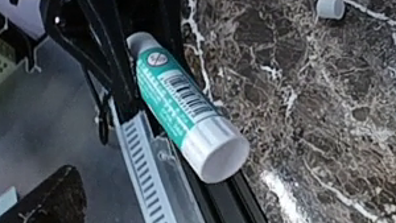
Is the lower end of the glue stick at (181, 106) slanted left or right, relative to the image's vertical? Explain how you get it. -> Ends: lower (232, 175); upper (133, 34)
Result: Right.
